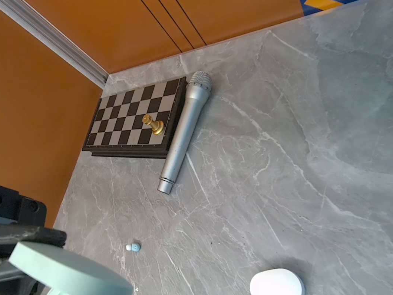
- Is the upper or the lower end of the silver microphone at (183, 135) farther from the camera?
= Upper
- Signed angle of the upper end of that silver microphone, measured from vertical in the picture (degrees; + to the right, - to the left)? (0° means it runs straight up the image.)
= 19
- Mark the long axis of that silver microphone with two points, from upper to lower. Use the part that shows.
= (204, 71) and (163, 192)
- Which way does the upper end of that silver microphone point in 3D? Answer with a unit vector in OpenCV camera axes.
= (0.32, -0.93, 0.20)
